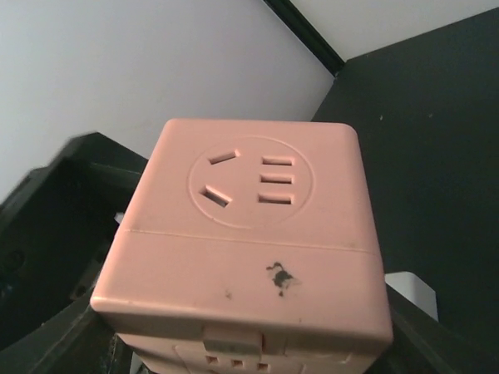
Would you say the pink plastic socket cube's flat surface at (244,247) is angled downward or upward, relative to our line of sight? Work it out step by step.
Normal (right, down, forward): x=0.00, y=-0.61, z=-0.79
Result: up

